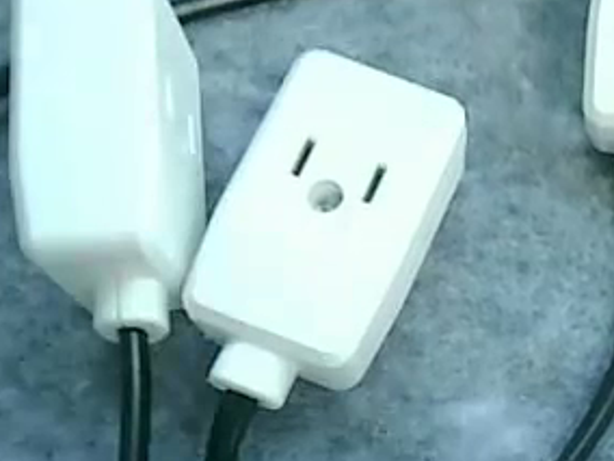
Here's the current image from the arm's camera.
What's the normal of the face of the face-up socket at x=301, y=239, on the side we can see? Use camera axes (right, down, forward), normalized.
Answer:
[-0.08, -0.42, -0.91]
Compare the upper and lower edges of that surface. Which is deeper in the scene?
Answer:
Upper.
